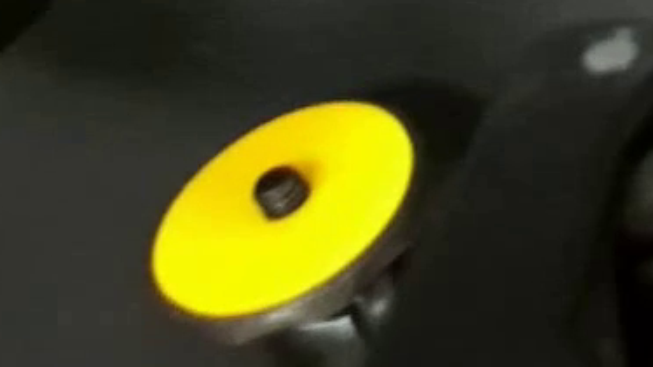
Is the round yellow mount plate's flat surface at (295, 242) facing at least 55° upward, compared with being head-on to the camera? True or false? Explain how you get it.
Normal (right, down, forward): (-0.39, -0.58, -0.71)
Result: false
